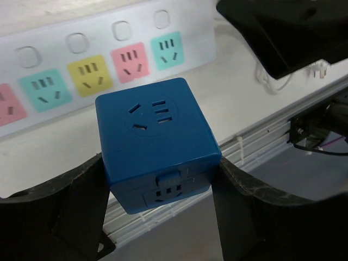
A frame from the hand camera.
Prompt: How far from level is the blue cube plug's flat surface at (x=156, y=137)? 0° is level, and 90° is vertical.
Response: 64°.

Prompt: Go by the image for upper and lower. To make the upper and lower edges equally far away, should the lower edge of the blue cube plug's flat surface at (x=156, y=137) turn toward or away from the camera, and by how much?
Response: Turn it 30° away from the camera.

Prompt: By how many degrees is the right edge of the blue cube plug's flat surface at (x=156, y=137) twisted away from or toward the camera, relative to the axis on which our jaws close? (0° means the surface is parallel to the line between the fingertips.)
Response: 1° toward.

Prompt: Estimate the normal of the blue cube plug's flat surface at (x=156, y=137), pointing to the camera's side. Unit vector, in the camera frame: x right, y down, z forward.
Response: x=0.00, y=-0.52, z=-0.85

